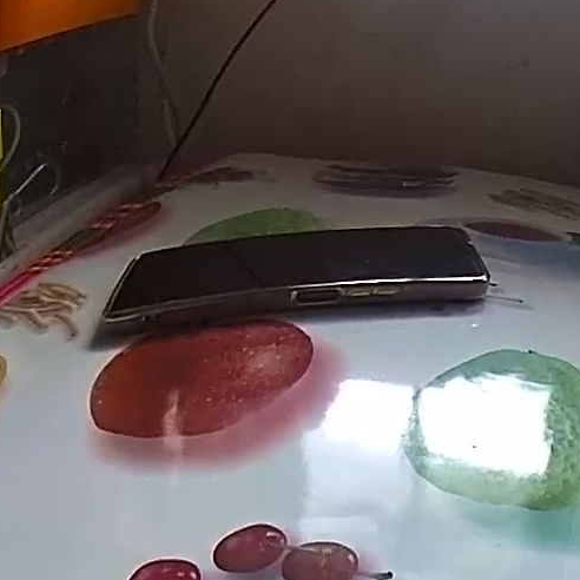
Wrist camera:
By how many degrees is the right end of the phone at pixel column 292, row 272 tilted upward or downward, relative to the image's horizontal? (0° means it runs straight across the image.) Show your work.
Ends: right column 491, row 264; left column 96, row 304
Result: 6° up

